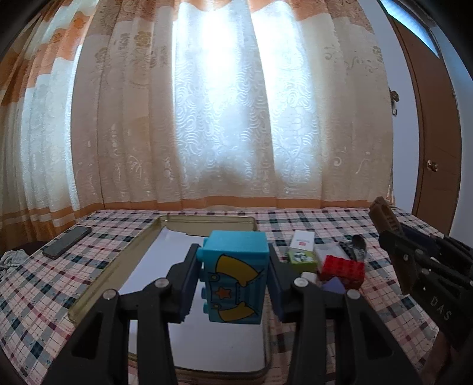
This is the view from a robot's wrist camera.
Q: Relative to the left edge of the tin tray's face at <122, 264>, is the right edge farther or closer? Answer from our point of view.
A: farther
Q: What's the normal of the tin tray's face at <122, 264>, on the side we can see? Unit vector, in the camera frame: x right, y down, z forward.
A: x=1.00, y=-0.02, z=-0.04
